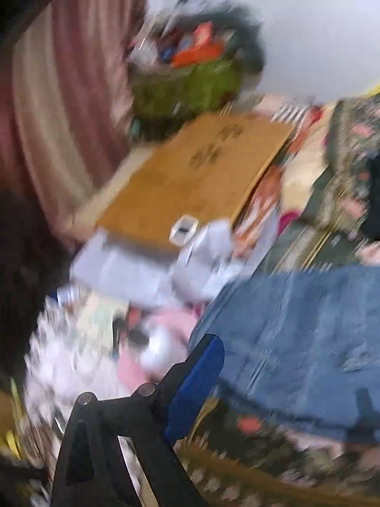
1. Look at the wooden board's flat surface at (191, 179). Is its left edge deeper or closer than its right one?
deeper
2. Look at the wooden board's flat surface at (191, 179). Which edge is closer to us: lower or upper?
the lower edge
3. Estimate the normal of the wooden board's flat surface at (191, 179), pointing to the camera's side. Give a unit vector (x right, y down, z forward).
[-0.29, -0.60, -0.75]
